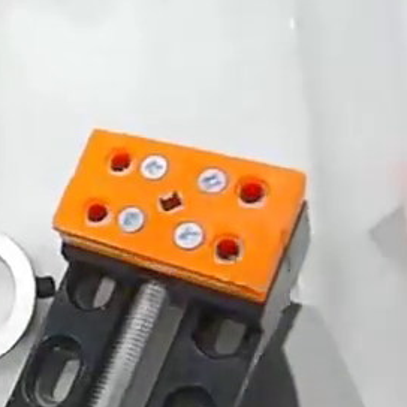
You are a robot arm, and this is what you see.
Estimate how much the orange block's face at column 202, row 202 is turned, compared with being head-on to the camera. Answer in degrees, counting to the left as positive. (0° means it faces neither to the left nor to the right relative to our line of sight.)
3
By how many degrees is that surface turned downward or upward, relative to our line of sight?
up by 23°
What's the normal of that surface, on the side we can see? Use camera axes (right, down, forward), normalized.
(-0.04, -0.39, -0.92)
